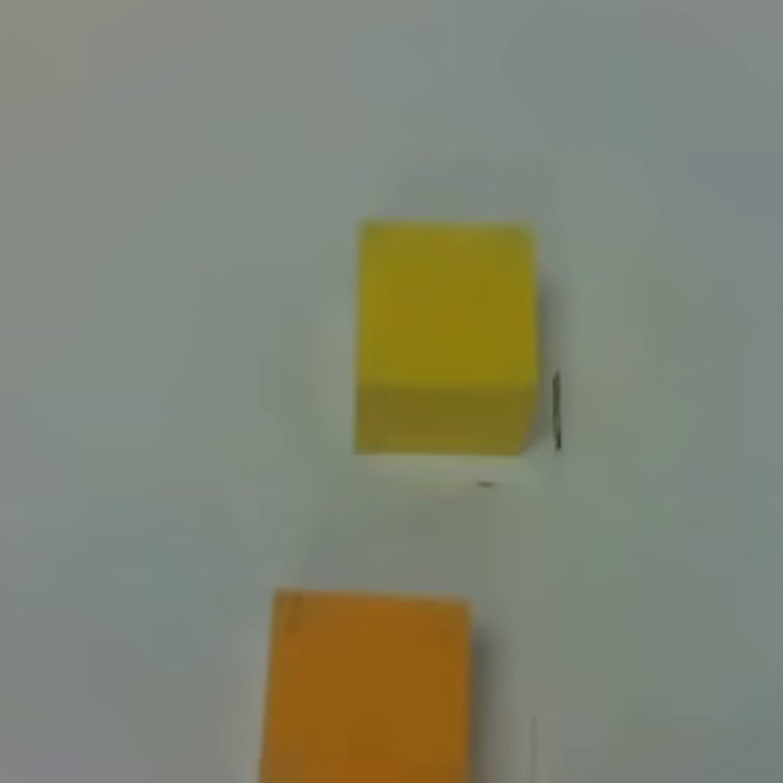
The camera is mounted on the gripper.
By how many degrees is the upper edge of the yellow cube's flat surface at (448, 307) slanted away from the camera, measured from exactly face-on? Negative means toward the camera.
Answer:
29
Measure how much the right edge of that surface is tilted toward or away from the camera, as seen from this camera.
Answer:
6 deg away from the camera
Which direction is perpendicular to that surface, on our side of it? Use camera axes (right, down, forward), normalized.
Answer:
(0.06, -0.44, -0.90)
